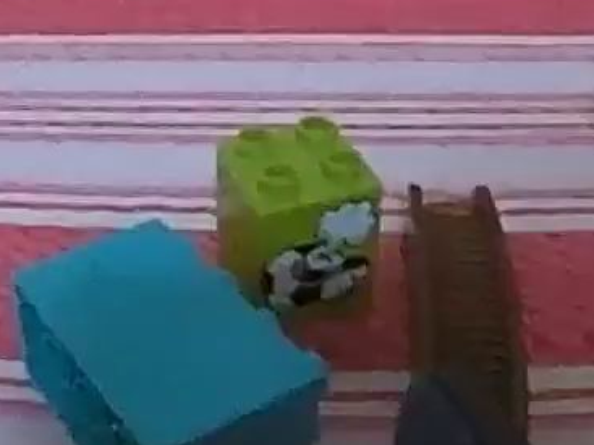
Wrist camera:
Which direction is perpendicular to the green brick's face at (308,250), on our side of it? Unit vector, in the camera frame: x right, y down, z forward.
[0.36, 0.54, -0.76]
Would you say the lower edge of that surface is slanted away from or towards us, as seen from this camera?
away from us
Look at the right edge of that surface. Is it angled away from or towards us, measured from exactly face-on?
away from us
